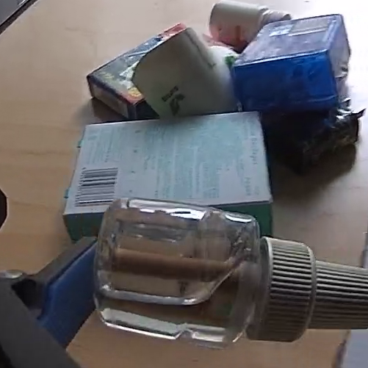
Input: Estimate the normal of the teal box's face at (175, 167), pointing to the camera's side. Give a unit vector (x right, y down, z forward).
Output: [-0.15, -0.71, -0.69]
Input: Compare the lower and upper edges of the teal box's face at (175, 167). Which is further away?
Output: upper
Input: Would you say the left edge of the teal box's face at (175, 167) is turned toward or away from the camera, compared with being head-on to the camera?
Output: away
